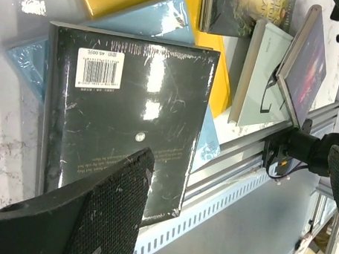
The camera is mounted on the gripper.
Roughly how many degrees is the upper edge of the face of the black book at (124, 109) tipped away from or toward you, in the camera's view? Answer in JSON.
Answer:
{"direction": "toward", "degrees": 25}
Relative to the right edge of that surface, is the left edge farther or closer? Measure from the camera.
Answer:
Closer
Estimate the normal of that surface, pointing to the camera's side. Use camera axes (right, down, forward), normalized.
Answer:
[0.47, 0.43, -0.77]
